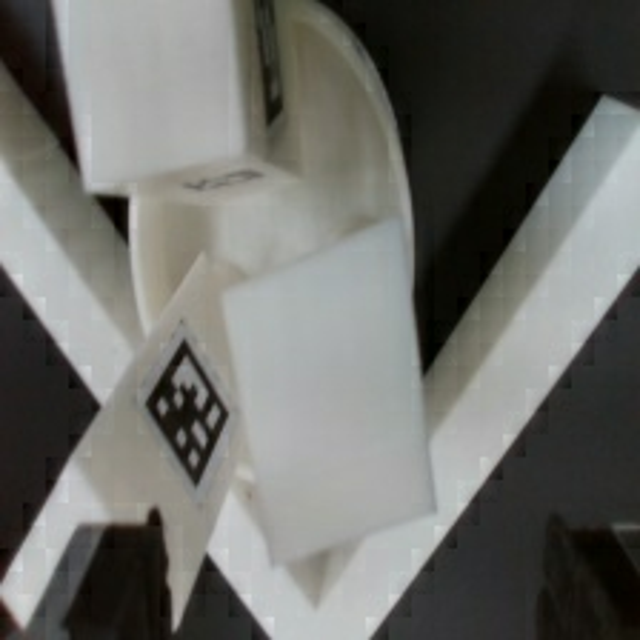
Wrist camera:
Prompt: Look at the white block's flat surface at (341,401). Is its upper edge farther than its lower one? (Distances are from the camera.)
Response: no

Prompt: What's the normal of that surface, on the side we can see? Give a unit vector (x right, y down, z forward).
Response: [-0.09, 0.33, -0.94]

